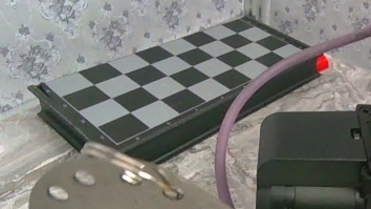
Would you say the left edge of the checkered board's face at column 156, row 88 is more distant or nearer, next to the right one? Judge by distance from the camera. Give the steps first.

Normal (right, down, forward): x=-0.07, y=-0.81, z=-0.58
Result: More distant

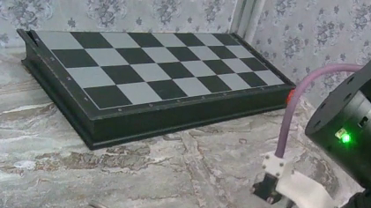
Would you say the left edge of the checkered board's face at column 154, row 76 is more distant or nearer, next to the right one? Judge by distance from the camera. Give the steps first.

Normal (right, down, forward): x=0.21, y=-0.82, z=-0.54
Result: Nearer

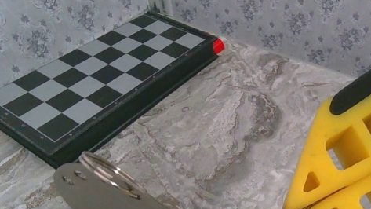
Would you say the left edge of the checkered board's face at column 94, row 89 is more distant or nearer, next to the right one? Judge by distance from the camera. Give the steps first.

Normal (right, down, forward): x=-0.10, y=-0.75, z=-0.65
Result: More distant

